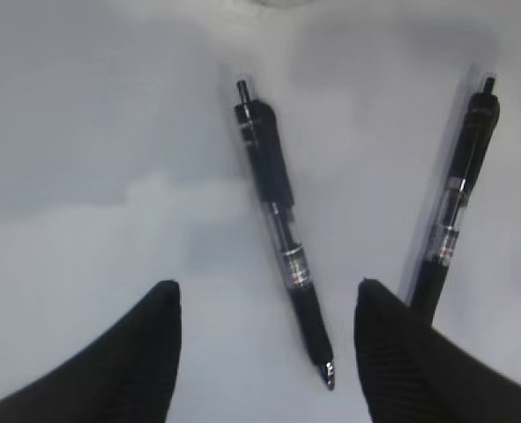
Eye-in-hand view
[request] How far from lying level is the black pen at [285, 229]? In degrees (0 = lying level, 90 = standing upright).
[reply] 0°
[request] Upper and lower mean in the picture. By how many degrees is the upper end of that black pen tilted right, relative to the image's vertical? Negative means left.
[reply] -15
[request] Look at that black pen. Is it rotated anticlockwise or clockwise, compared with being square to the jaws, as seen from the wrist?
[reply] anticlockwise
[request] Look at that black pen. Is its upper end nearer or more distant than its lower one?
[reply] nearer
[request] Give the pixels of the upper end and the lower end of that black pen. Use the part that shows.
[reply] [246, 79] and [327, 391]
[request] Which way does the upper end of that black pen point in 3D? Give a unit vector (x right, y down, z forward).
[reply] x=-0.25, y=-0.94, z=-0.21
